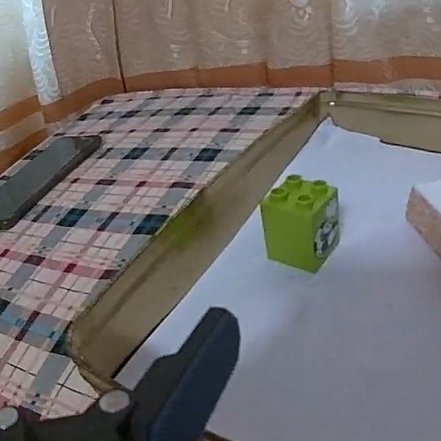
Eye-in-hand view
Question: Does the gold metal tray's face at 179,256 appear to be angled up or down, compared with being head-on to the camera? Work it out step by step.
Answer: Normal (right, down, forward): x=0.83, y=0.17, z=-0.52
Result: Down.

